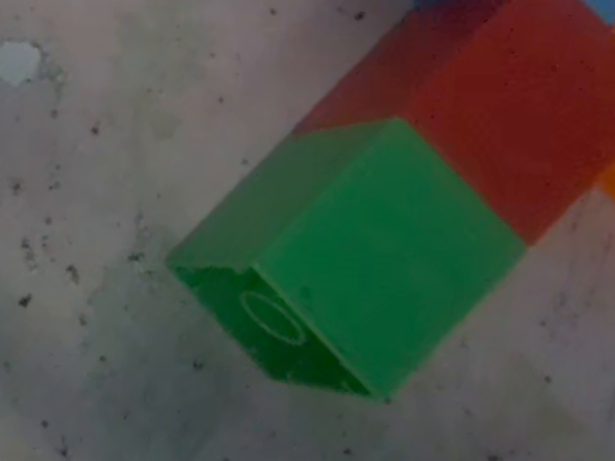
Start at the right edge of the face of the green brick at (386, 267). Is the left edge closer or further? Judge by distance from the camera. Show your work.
Normal (right, down, forward): [0.57, -0.04, -0.82]
Result: closer
